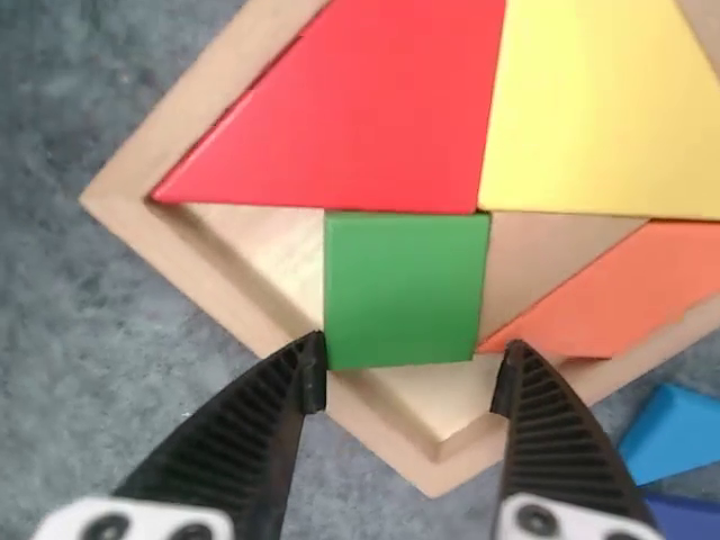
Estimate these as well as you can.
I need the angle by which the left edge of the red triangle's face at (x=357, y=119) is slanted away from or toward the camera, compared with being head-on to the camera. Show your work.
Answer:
Normal (right, down, forward): [0.00, 0.41, -0.91]
Result: 0°.
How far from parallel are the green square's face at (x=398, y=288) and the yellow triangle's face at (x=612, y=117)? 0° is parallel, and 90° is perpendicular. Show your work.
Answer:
Normal (right, down, forward): [0.04, 0.42, -0.91]
Other normal: [-0.02, 0.40, -0.91]
Result: 4°.
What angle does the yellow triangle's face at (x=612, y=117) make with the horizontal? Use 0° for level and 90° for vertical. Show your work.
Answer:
Normal (right, down, forward): [-0.02, 0.40, -0.91]
Up: [-0.02, 0.40, -0.92]
Result: 0°.
